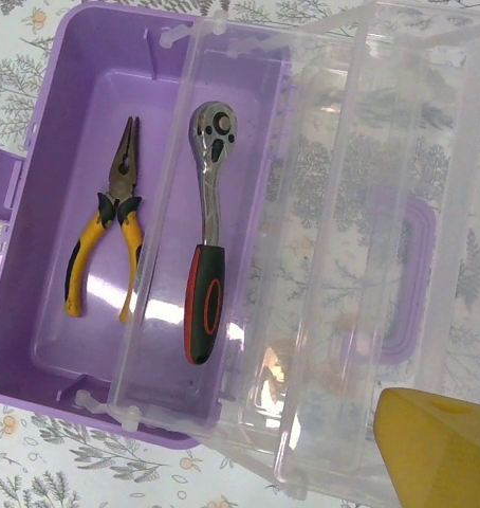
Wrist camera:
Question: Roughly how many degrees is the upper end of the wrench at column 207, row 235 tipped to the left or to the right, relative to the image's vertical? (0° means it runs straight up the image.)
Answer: to the right by 2°

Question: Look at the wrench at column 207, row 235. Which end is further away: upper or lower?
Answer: the upper end

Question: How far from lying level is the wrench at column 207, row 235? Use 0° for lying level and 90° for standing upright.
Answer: 2°

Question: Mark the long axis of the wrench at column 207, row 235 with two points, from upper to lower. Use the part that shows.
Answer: column 212, row 101 and column 202, row 364

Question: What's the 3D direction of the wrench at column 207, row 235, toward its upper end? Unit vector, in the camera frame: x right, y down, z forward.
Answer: (0.03, -0.99, 0.14)

